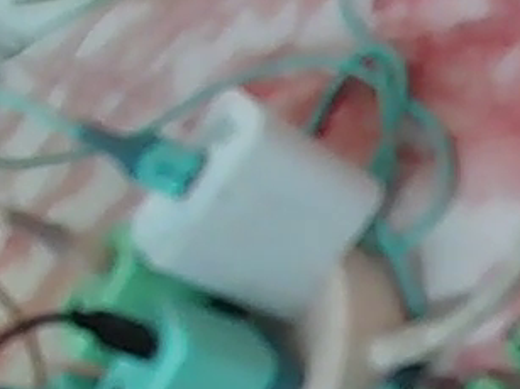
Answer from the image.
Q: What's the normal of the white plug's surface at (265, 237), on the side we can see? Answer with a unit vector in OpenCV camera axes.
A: (0.32, 0.47, -0.83)
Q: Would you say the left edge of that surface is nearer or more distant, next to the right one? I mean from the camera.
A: Nearer.
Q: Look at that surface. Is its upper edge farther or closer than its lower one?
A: Closer.
